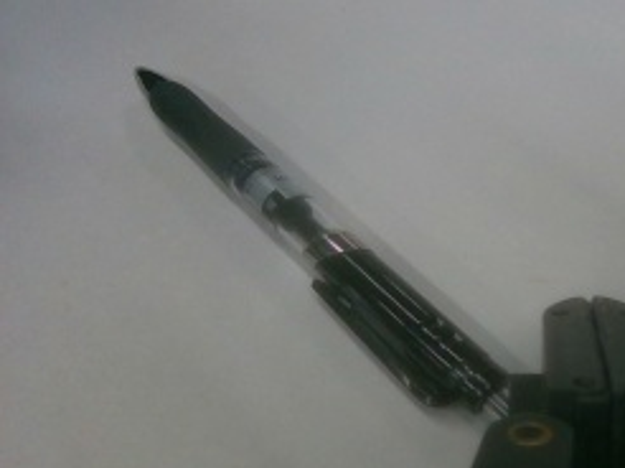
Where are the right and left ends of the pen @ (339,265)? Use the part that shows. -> (496,421) and (141,68)
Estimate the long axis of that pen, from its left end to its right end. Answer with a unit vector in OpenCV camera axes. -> [0.53, 0.56, -0.64]
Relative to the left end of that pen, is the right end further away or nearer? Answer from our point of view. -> Nearer
